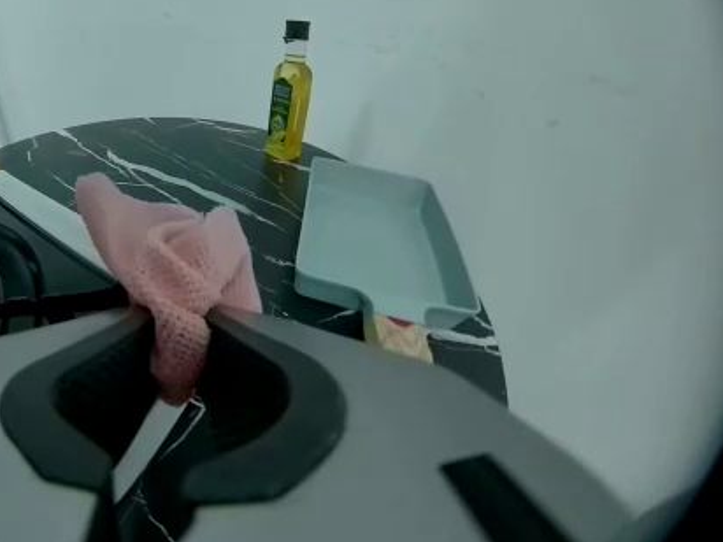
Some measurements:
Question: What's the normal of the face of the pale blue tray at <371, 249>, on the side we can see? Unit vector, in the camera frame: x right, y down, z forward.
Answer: [0.37, -0.61, -0.70]

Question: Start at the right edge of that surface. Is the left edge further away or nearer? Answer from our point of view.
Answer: nearer

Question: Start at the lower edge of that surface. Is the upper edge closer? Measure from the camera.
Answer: no

